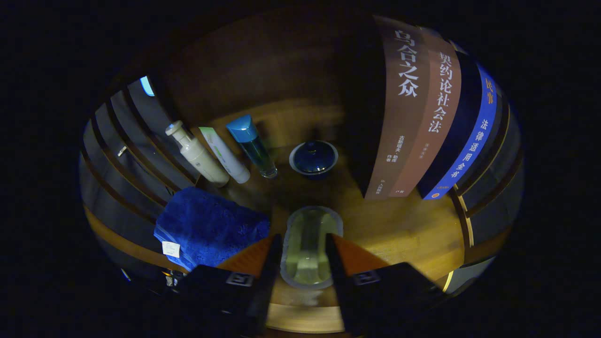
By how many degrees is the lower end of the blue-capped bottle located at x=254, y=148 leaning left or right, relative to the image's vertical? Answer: 33° right.
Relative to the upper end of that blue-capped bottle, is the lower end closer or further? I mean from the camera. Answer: Further.
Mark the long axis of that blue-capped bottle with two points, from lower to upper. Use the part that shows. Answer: x=273, y=177 and x=236, y=119
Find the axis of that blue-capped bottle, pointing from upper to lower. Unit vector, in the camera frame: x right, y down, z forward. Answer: (0.20, 0.61, 0.77)
